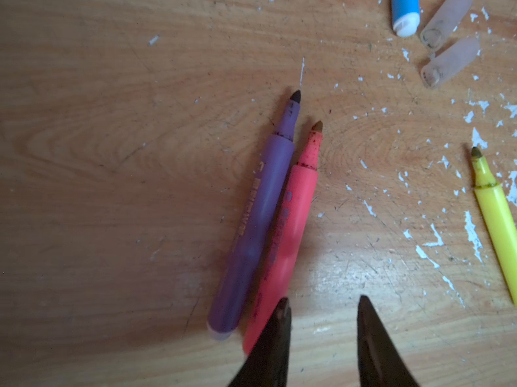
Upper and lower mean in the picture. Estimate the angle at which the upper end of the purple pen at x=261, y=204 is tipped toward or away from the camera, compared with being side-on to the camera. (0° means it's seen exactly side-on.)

toward the camera by 7°

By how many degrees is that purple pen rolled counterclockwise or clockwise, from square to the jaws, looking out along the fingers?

clockwise by 21°

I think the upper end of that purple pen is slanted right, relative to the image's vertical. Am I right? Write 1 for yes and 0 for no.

1

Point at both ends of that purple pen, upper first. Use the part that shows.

x=298, y=90 and x=217, y=339

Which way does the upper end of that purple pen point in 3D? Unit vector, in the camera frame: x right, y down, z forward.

x=0.32, y=-0.95, z=-0.05

